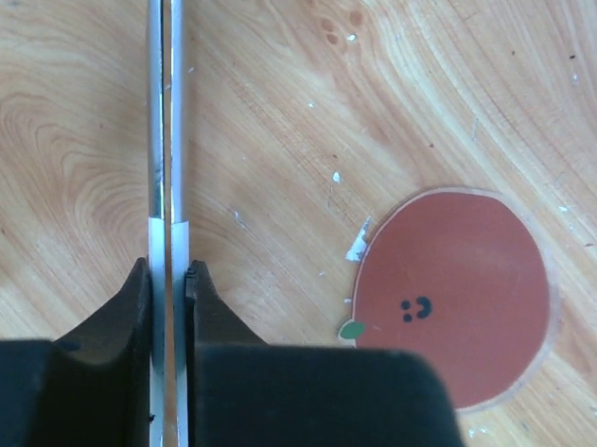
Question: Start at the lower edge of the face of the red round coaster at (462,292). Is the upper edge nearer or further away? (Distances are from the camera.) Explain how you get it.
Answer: Normal (right, down, forward): [0.27, 0.09, -0.96]
Result: Nearer

